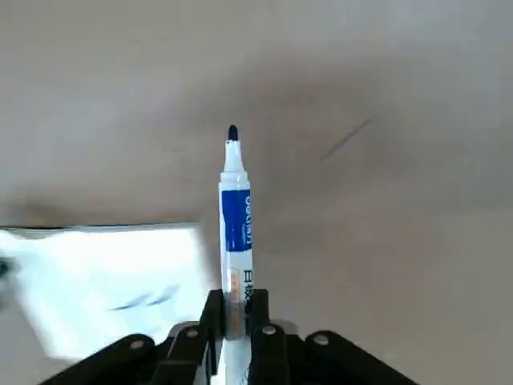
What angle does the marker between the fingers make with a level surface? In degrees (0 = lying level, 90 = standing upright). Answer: 22 degrees
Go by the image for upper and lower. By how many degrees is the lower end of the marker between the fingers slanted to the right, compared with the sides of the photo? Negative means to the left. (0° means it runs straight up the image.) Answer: 1
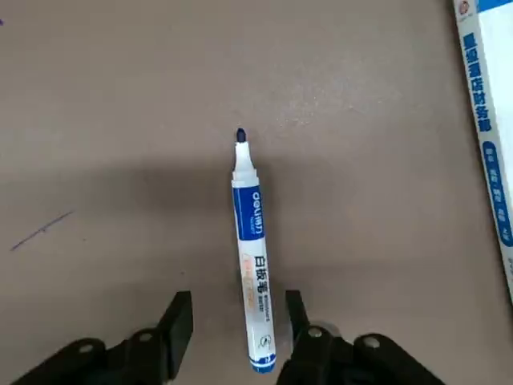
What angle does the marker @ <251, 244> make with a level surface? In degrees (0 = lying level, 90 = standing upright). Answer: 0 degrees
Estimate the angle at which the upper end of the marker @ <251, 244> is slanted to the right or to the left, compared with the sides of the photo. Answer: 5 degrees to the left
